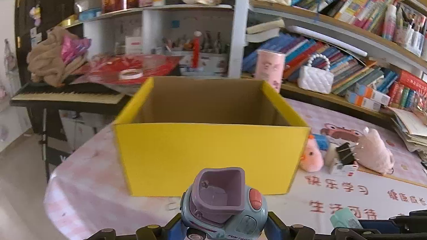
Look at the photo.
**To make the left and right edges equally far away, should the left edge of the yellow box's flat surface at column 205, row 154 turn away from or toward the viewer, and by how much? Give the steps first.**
Normal (right, down, forward): x=0.06, y=0.46, z=-0.89
Result: Turn it away from the viewer by 3 degrees

